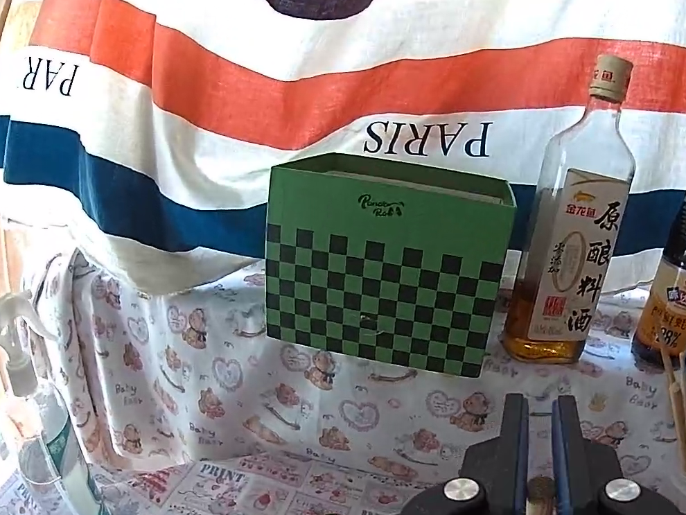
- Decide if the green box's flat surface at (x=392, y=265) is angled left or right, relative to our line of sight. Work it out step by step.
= Normal (right, down, forward): x=-0.32, y=0.31, z=-0.90
Result: Left.
